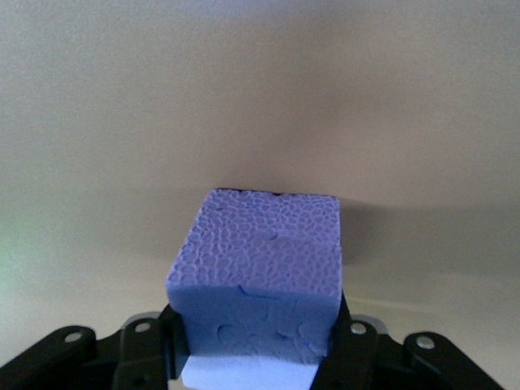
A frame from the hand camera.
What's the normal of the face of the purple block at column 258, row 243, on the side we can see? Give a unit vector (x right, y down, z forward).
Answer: [-0.02, -0.81, -0.59]
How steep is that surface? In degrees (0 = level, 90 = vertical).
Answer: 86 degrees
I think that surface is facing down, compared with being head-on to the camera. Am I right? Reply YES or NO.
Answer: NO
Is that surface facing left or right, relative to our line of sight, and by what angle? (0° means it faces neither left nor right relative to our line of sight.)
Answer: Left by 2 degrees
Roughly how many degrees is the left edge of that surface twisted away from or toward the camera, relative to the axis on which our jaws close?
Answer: Toward the camera by 2 degrees
